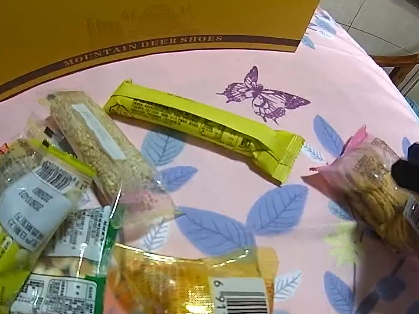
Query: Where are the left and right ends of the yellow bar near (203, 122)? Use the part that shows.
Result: (108, 93) and (294, 163)
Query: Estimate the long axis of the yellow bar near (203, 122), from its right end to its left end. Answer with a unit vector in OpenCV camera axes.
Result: [-0.91, -0.39, 0.11]
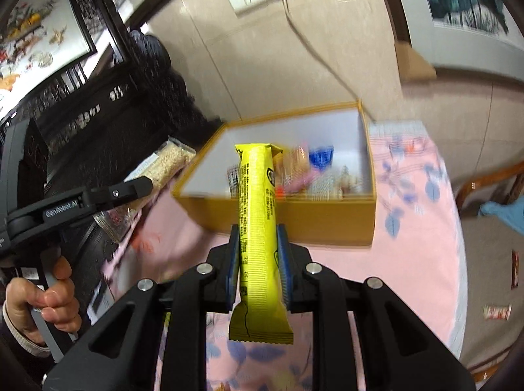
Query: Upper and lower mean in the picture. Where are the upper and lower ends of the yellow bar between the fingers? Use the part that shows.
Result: (256, 143) and (260, 346)
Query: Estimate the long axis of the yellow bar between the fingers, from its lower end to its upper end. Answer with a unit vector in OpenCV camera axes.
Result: [-0.03, -0.86, 0.50]
